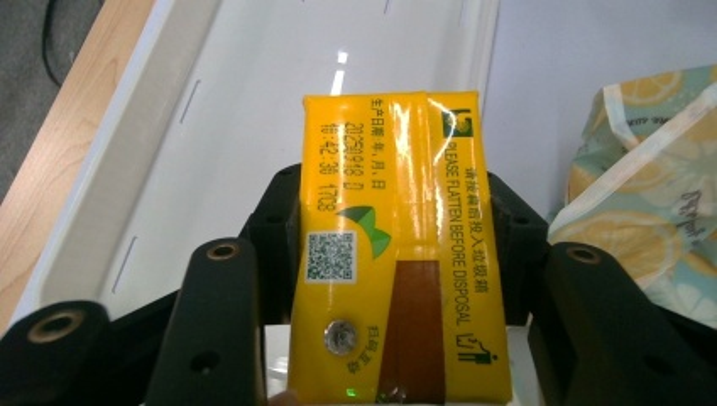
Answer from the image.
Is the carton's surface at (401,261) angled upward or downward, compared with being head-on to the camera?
upward
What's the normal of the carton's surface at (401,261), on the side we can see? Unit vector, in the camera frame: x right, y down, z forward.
(-0.04, -0.31, -0.95)
